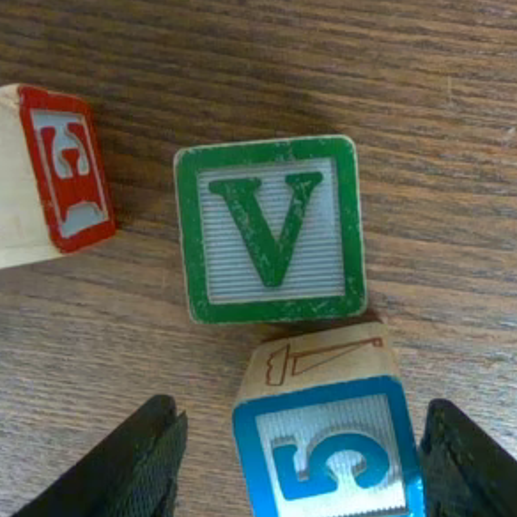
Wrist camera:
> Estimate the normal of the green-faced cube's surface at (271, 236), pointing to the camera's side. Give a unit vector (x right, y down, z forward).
(-0.11, 0.19, -0.97)
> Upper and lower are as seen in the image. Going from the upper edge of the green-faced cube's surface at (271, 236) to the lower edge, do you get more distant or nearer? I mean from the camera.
more distant
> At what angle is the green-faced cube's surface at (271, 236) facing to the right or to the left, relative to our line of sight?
5 degrees left
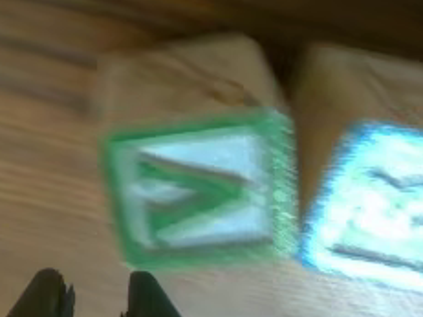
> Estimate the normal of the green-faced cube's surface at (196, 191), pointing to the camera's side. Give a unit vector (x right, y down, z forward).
(0.04, 0.53, -0.85)
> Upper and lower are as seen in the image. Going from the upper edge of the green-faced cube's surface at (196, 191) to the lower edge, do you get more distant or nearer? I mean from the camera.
more distant
